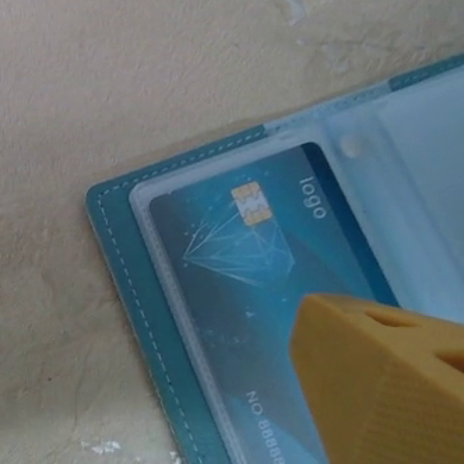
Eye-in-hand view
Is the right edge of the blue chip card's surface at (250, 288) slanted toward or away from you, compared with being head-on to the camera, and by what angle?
21 degrees away from me
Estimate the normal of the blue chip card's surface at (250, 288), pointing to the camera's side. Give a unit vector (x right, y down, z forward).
x=0.33, y=-0.07, z=-0.94
